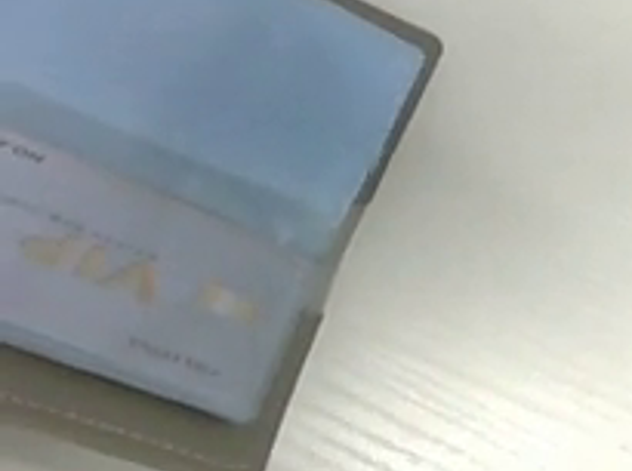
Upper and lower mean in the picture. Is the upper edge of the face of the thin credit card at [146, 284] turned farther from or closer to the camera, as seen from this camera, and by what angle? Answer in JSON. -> {"direction": "farther", "degrees": 45}
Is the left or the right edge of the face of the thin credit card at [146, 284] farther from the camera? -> Right.
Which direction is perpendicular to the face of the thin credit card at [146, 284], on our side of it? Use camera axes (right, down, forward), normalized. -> (0.38, -0.70, -0.61)
